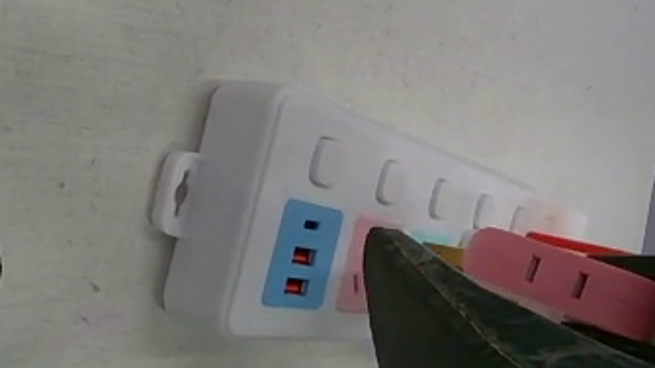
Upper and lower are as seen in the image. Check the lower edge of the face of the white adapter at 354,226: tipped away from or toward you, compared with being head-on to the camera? away
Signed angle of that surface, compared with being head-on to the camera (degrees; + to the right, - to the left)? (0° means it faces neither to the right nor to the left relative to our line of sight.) 57
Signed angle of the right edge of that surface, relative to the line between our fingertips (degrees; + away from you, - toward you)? 46
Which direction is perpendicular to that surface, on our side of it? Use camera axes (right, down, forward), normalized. [0.80, 0.17, -0.57]
